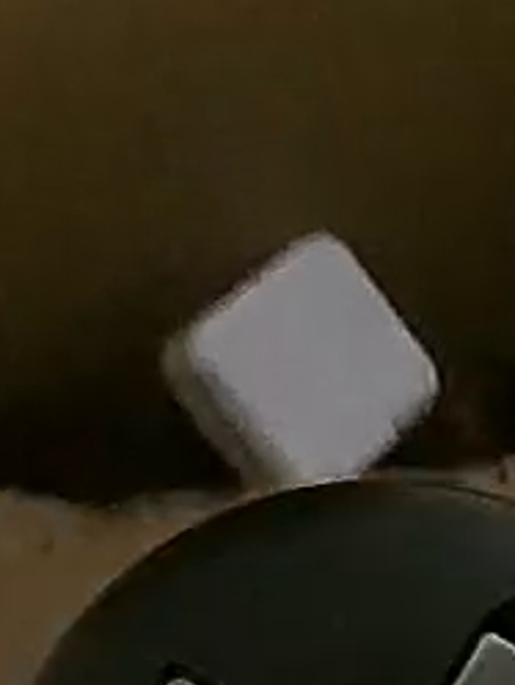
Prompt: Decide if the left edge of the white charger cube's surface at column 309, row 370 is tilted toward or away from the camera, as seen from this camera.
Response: Toward the camera.

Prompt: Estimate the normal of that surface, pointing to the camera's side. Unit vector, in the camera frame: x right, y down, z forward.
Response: [0.24, -0.29, -0.93]

